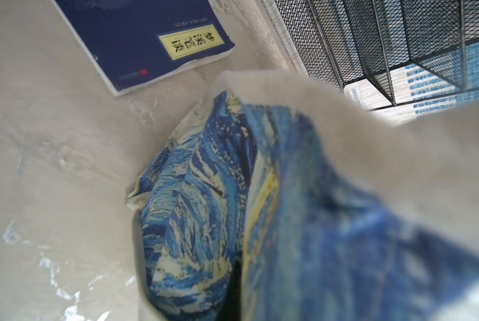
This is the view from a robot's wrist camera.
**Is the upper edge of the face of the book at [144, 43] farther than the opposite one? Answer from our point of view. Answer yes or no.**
Yes

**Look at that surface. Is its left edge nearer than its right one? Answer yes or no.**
Yes

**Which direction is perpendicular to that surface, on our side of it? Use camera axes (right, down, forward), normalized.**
(0.56, -0.12, -0.82)

